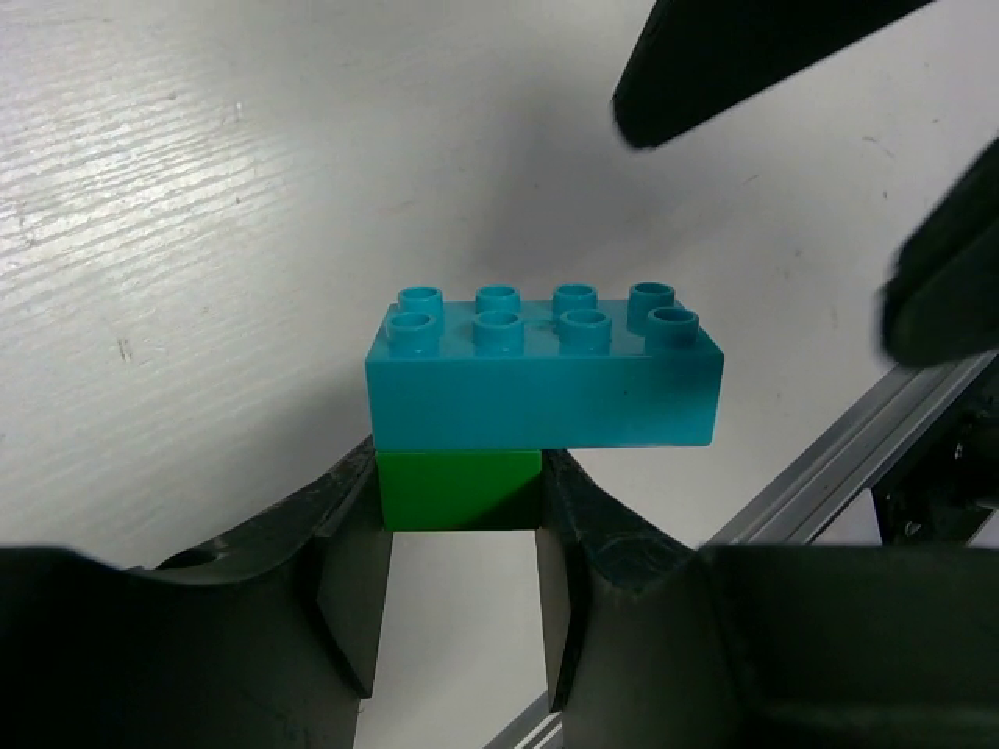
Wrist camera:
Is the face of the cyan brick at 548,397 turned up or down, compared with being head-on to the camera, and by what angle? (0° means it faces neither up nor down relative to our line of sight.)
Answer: 27 deg down
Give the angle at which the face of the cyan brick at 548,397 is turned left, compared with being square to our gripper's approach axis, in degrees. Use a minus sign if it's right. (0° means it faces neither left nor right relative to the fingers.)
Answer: -1
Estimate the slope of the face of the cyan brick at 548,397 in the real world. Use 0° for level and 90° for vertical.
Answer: 37 deg
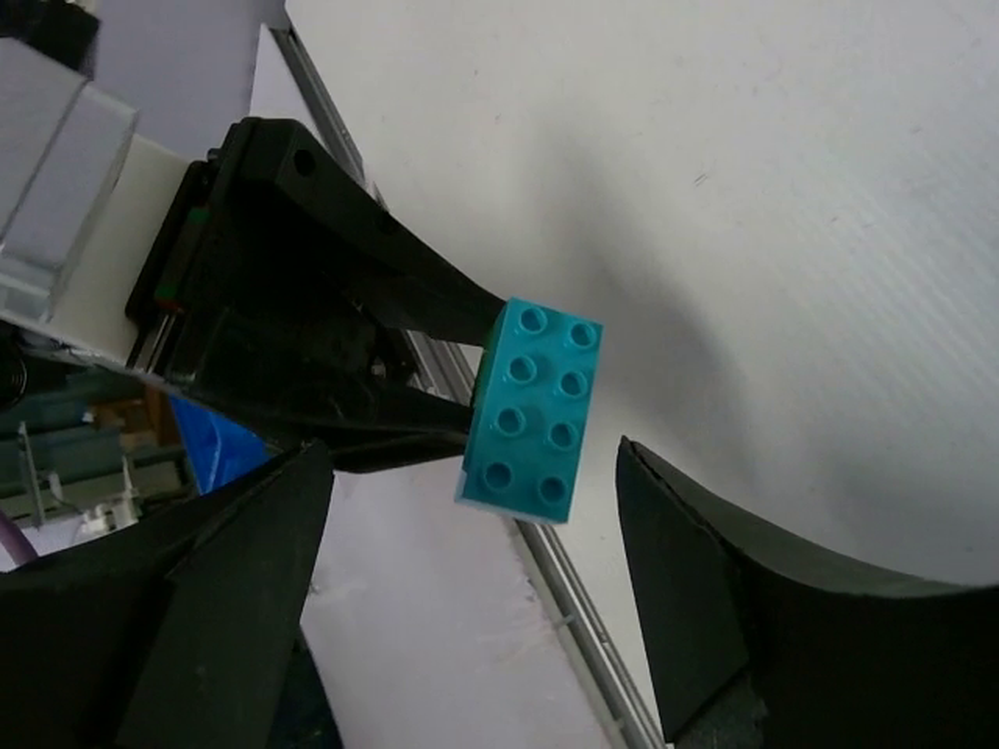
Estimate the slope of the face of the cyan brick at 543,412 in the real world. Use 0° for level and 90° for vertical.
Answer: 65 deg
